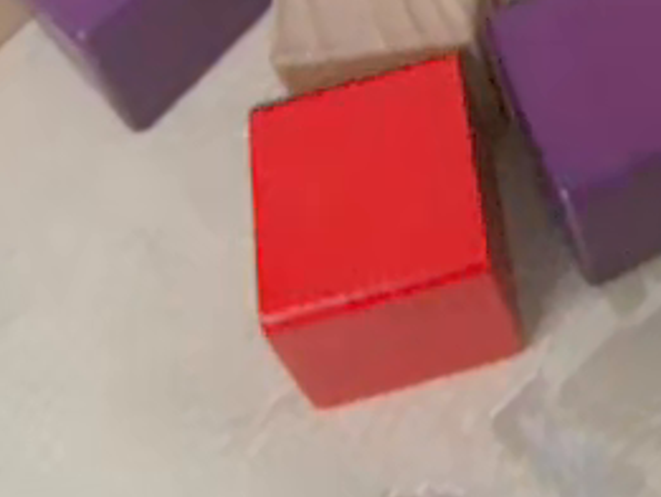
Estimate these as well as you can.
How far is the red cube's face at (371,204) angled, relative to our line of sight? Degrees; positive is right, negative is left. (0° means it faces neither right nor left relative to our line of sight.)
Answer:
-16
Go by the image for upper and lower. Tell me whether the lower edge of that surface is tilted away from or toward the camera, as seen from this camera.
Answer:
Toward.
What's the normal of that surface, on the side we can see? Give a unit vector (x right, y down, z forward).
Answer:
(-0.28, -0.35, -0.90)
